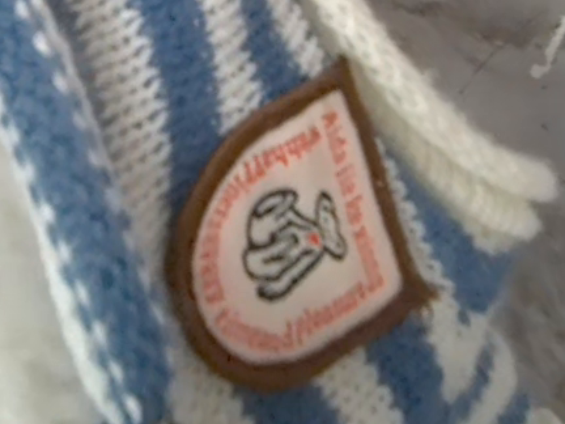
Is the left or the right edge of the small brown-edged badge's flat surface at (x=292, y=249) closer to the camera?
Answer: the left edge
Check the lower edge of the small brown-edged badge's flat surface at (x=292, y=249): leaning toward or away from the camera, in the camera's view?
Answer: away from the camera
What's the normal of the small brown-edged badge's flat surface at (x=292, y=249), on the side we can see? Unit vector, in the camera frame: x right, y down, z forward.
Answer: [0.52, 0.18, -0.83]
